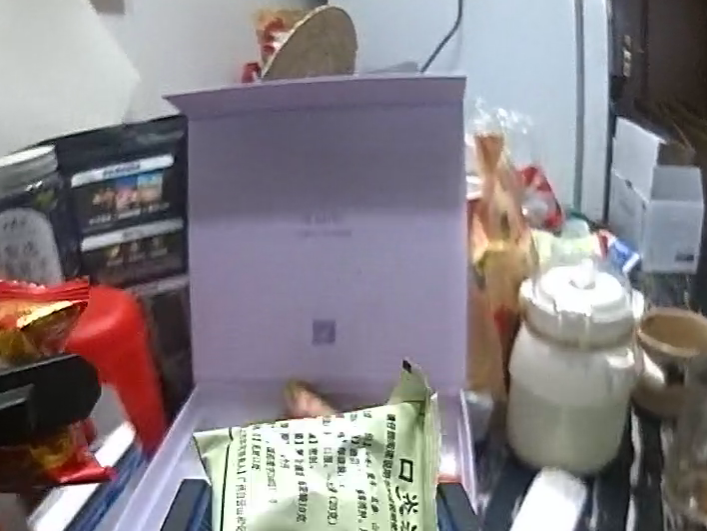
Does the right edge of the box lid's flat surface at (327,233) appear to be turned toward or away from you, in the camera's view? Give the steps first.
Normal (right, down, forward): (-0.12, 0.02, -0.99)
Result: toward me
